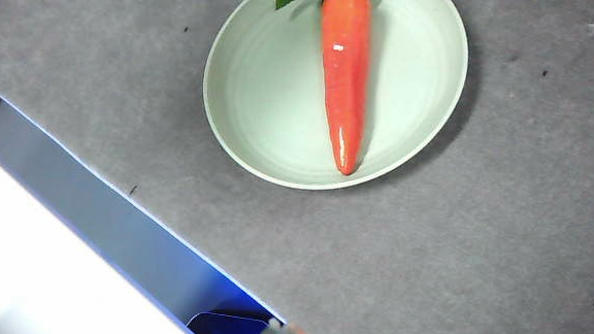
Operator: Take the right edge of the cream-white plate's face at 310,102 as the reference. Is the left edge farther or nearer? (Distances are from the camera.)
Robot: farther
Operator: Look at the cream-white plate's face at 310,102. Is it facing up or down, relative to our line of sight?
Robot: up
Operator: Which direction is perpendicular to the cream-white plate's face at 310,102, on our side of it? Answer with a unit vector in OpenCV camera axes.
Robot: [-0.25, -0.44, -0.86]
